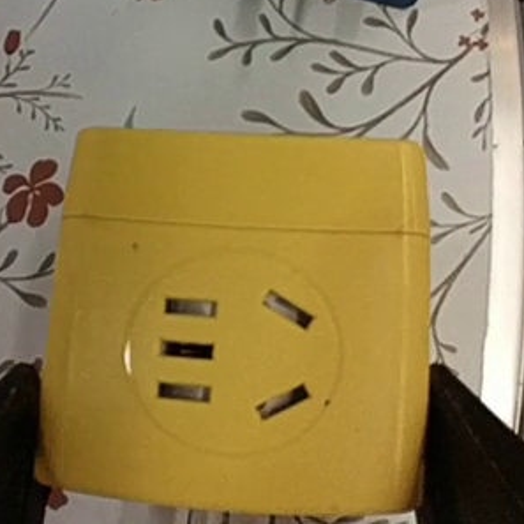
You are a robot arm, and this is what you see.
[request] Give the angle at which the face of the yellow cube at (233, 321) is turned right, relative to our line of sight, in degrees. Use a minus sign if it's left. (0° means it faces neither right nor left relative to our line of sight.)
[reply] -3
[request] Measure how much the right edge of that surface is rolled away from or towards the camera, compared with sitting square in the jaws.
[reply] 4 degrees towards the camera
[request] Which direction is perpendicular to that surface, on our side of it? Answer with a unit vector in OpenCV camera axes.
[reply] (-0.01, -0.14, -0.99)
